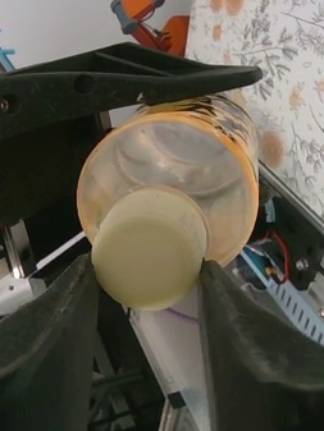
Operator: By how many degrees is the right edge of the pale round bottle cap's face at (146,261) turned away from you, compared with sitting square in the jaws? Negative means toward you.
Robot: 0
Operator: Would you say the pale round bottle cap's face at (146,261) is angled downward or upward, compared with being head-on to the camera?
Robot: down
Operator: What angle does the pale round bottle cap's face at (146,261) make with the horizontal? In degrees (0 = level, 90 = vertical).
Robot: 68 deg
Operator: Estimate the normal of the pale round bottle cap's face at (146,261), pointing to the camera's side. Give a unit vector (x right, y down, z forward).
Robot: [0.01, 0.24, -0.97]
